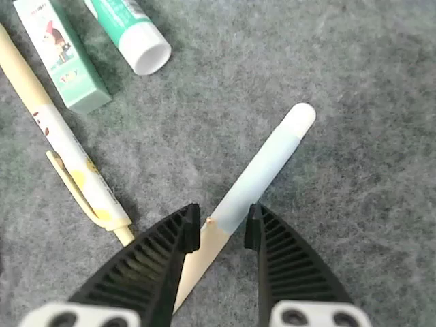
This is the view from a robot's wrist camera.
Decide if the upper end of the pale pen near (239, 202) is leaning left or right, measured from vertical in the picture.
right
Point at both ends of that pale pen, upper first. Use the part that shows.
(308, 103) and (166, 308)
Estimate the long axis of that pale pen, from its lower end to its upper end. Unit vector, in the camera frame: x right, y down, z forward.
(0.57, -0.82, 0.04)
